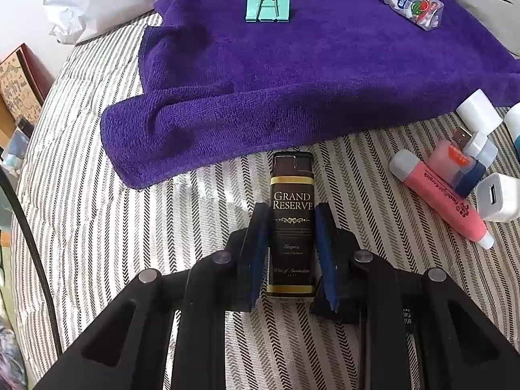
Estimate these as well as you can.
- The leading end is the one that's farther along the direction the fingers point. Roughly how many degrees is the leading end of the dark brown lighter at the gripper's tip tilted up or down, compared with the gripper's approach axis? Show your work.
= Ends: upper (291,151); lower (293,297)
Axis, lower to upper (right, down, forward): (0.04, -0.95, 0.32)
Fingers: (0.11, -0.44, 0.89)
Result: 45° up.
